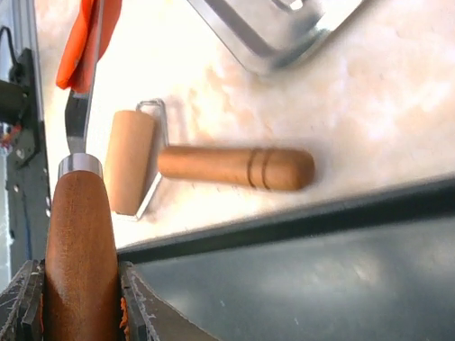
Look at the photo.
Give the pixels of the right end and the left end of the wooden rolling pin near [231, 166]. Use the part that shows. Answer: [314, 172] and [157, 160]
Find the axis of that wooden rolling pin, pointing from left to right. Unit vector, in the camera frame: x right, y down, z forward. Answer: x=0.81, y=0.09, z=-0.58
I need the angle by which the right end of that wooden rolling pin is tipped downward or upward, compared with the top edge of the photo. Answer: 4° down
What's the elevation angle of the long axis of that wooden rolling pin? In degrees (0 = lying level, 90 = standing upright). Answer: 0°
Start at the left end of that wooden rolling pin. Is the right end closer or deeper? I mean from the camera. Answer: closer
